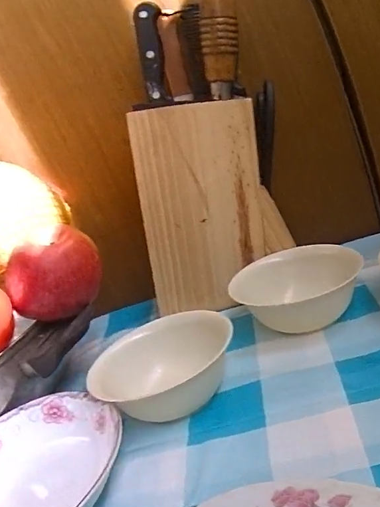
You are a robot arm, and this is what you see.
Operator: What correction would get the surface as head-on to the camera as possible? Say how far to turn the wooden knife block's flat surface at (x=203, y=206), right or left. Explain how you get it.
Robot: Normal (right, down, forward): x=-0.06, y=0.32, z=-0.95
Result: Turn it 2 degrees right.
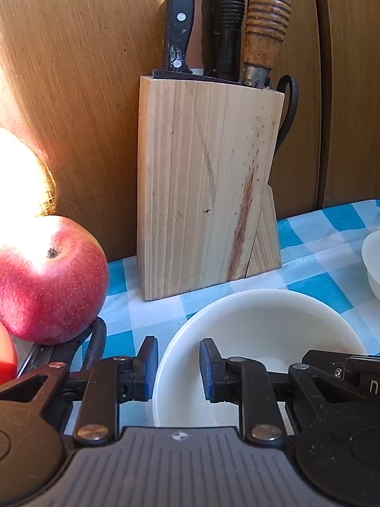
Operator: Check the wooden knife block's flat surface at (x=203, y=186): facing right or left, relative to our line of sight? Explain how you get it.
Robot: Normal (right, down, forward): x=0.23, y=0.60, z=-0.77
Result: Right.
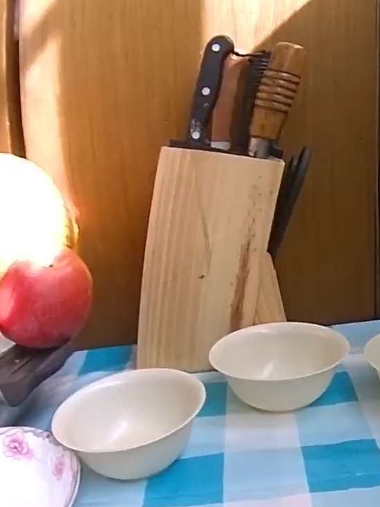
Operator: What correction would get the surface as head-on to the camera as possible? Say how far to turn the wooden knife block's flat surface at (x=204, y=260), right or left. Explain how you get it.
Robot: Normal (right, down, forward): x=-0.12, y=0.21, z=-0.97
Result: Turn it 6 degrees right.
